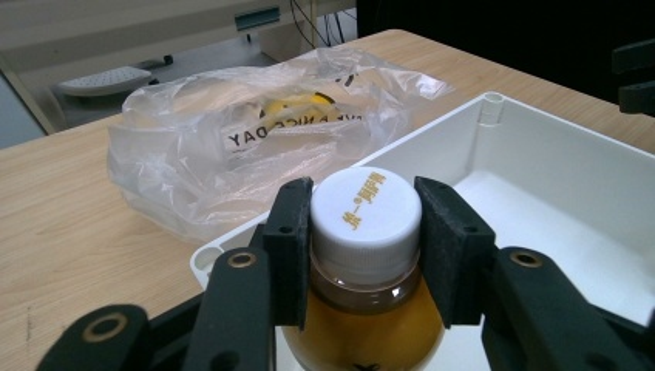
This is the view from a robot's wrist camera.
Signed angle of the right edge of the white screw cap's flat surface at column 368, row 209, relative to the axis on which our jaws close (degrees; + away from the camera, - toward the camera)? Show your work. Normal (right, down, forward): [-0.02, -0.78, -0.62]
Line between the fingertips: [1.00, 0.00, 0.00]
Result: -1
